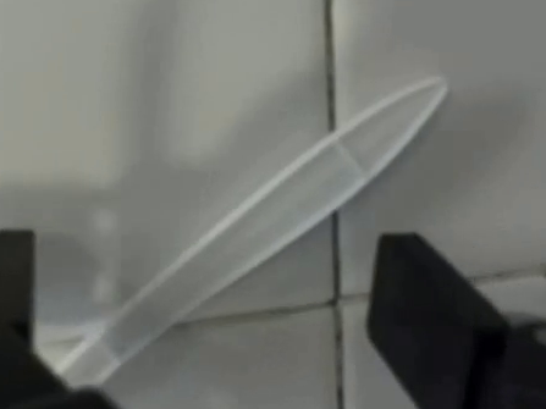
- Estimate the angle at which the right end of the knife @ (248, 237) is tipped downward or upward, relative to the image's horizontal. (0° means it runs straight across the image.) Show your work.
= Ends: right (448, 87); left (61, 377)
Result: 37° upward
